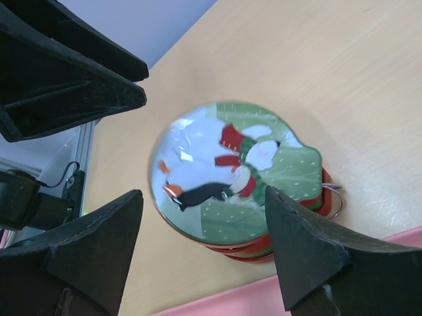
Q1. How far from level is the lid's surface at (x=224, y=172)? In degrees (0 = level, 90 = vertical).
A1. 29°

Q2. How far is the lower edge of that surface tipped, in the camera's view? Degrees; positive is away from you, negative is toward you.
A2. -23

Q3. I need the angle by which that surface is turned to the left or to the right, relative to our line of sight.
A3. to the left by 9°

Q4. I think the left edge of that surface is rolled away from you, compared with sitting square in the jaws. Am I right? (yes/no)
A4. yes

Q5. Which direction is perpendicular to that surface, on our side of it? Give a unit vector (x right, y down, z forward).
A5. (-0.19, -0.44, -0.88)

